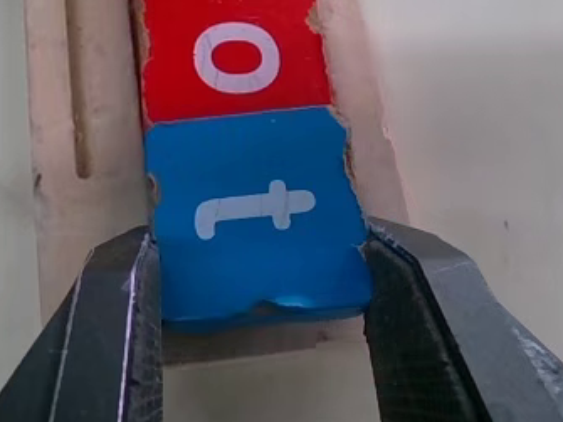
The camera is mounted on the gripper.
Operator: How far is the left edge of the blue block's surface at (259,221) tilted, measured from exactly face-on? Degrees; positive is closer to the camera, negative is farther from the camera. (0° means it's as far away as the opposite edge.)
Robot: 1
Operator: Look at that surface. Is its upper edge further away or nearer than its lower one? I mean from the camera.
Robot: further away
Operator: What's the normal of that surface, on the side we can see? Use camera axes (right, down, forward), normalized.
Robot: (0.05, -0.36, -0.93)
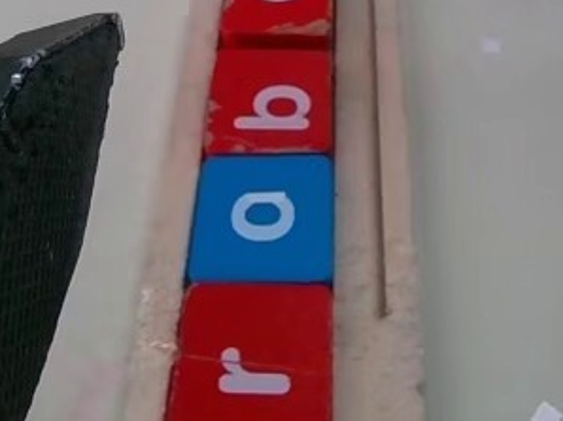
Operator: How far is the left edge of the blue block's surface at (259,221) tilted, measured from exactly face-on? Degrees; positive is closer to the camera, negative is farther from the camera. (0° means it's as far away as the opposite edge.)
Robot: -6
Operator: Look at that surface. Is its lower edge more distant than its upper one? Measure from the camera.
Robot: no
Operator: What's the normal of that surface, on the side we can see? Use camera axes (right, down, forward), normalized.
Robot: (-0.06, -0.46, -0.89)
